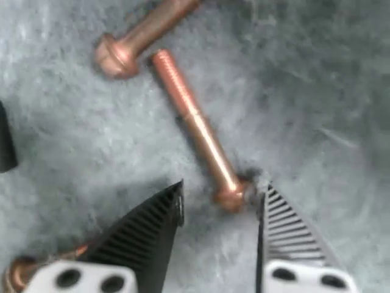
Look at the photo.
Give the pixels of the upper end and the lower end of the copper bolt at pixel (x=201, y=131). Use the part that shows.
(x=158, y=51) and (x=242, y=209)
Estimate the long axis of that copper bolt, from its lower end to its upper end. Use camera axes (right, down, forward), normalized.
(-0.47, -0.87, -0.15)
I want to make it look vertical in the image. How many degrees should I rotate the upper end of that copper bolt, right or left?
turn it 28 degrees right
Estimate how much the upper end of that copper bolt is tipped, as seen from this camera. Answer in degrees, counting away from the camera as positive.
-7
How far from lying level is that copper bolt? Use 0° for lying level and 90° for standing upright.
2 degrees
